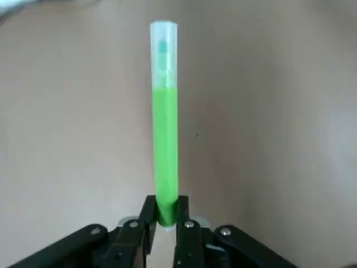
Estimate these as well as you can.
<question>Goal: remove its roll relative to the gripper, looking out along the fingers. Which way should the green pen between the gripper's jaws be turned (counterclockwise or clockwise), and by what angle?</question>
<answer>turn it clockwise by 1°</answer>
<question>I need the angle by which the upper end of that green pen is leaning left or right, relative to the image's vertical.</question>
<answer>left by 2°</answer>
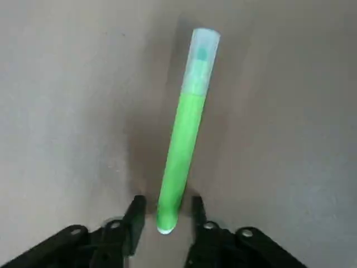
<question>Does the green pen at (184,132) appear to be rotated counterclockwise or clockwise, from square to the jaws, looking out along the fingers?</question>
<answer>clockwise</answer>
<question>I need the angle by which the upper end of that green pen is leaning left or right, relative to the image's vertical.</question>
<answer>right by 12°</answer>
